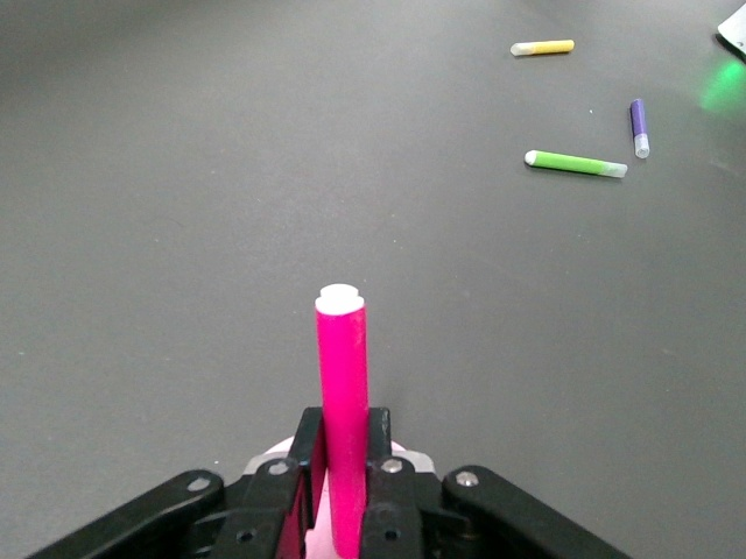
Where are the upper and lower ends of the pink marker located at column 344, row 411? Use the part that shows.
column 339, row 284 and column 350, row 558
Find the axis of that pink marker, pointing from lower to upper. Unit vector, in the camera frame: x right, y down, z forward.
(-0.01, -0.93, -0.37)
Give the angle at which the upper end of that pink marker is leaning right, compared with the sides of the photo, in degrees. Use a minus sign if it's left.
-2
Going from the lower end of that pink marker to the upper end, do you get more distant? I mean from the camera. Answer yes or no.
no
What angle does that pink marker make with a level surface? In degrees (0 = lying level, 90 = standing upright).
54°
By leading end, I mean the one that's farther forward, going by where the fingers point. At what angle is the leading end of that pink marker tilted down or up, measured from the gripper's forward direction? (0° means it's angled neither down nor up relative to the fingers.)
73° down
